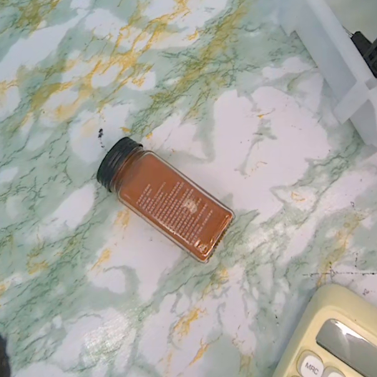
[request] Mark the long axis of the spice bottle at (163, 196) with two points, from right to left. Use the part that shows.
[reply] (220, 241) and (108, 152)
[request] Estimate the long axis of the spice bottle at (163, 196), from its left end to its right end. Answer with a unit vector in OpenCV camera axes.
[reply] (0.80, 0.58, -0.14)
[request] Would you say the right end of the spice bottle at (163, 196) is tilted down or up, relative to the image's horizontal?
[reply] down
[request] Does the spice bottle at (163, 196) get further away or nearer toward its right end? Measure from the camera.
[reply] nearer
